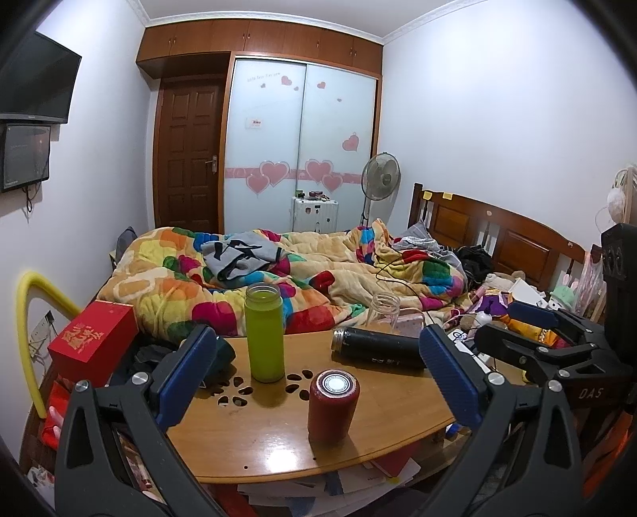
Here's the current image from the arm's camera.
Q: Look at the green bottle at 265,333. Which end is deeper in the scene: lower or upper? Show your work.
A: Ends: lower 269,382; upper 262,283
Axis, upper to lower (right, down, forward): (-0.05, 0.95, 0.30)
Result: The lower end
